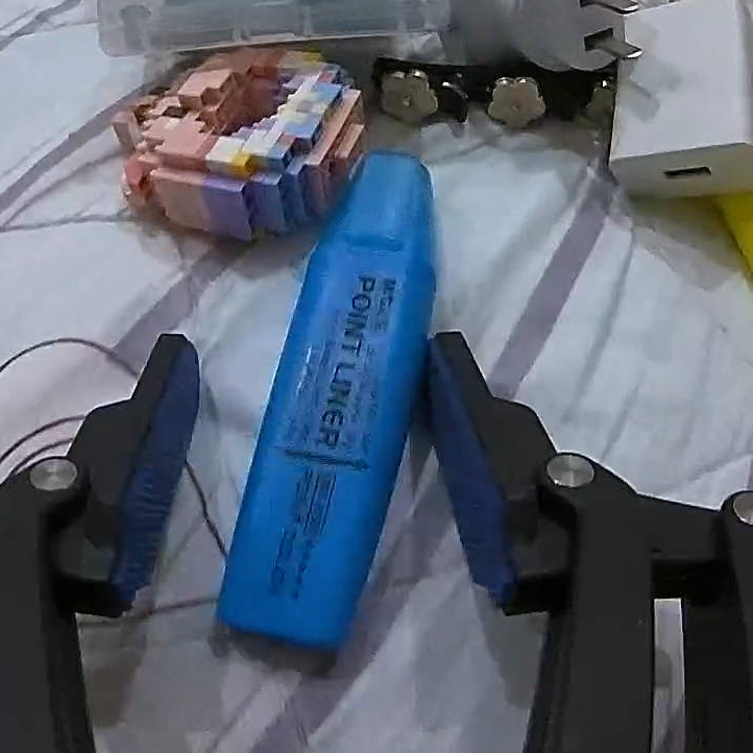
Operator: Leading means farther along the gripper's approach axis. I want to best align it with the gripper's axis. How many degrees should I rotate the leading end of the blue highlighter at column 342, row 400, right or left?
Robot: turn it 16 degrees left
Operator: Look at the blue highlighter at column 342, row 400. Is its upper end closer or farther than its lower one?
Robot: farther
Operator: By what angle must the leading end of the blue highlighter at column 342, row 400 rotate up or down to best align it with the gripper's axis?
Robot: turn it 34 degrees down
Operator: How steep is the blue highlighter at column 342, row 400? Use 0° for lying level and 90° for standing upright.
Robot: 3 degrees
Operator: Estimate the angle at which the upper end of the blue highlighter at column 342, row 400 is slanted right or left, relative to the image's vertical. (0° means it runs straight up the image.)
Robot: 13 degrees right
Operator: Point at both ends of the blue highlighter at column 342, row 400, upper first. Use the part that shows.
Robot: column 395, row 151 and column 280, row 644
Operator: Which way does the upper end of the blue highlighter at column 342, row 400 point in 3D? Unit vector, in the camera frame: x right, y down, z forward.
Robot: [0.17, -0.89, 0.42]
